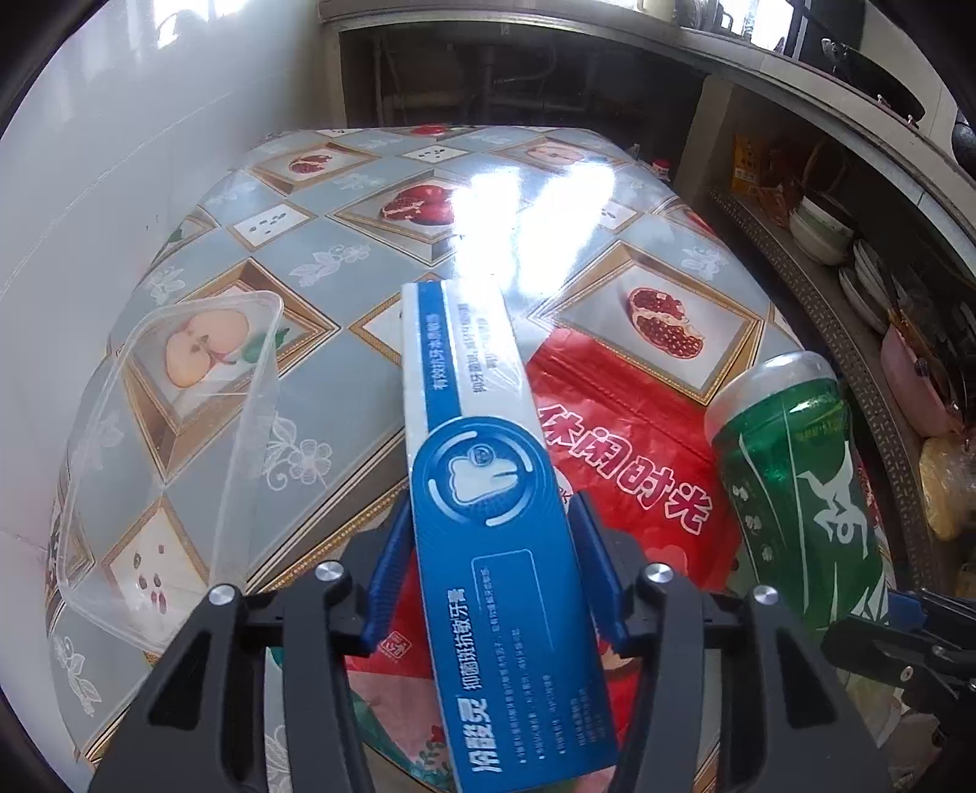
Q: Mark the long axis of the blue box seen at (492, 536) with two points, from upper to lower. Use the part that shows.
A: (447, 276) and (542, 786)
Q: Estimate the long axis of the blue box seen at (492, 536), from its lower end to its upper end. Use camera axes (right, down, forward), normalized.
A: [-0.17, -0.77, 0.61]
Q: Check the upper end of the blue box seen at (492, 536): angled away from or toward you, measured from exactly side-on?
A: away from me
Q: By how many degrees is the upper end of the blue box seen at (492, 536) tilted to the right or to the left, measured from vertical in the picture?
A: to the left by 11°
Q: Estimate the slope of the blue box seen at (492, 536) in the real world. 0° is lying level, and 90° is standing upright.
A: 5°
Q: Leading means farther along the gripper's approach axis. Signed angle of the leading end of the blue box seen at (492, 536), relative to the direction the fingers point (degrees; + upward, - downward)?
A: 38
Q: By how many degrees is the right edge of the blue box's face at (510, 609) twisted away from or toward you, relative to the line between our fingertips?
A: toward me by 2°
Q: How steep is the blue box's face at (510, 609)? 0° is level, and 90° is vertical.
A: 7°
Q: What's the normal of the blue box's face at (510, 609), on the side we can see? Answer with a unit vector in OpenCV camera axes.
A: [-0.02, -0.64, -0.77]
